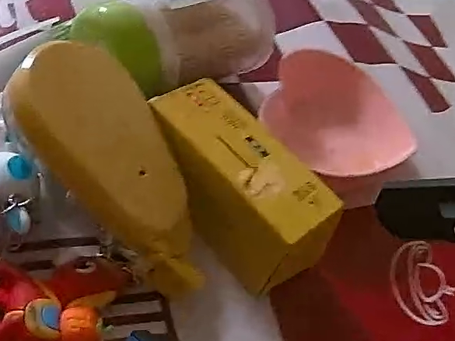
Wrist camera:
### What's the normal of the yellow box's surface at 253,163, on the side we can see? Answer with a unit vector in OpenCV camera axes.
x=0.27, y=-0.66, z=-0.70

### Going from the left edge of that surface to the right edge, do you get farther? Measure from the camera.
yes

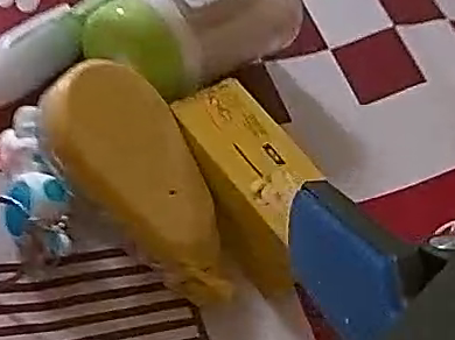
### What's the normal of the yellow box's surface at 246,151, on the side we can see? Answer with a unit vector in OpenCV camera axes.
x=0.23, y=-0.56, z=-0.80

